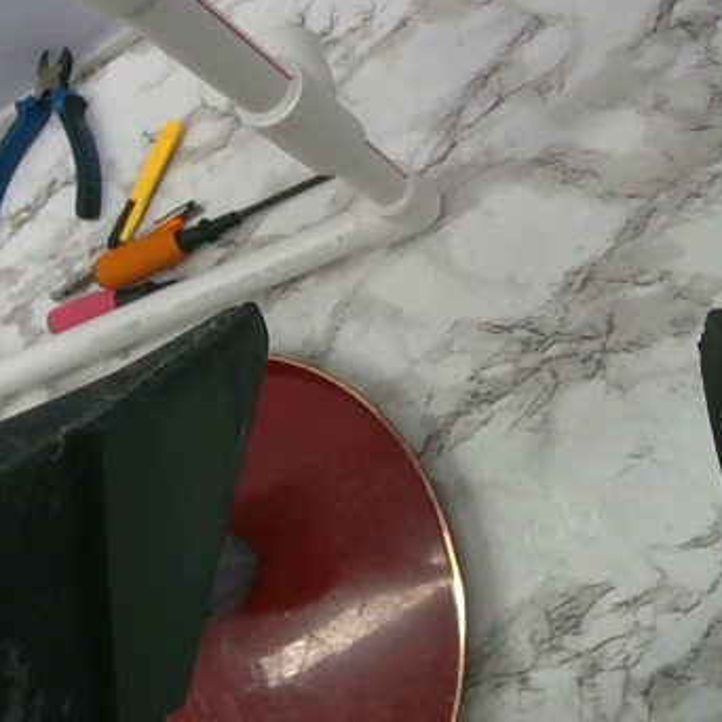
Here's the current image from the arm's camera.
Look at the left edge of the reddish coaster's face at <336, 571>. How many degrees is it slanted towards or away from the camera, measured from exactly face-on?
away by 31°

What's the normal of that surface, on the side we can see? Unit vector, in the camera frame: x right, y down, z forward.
[-0.49, -0.12, -0.86]

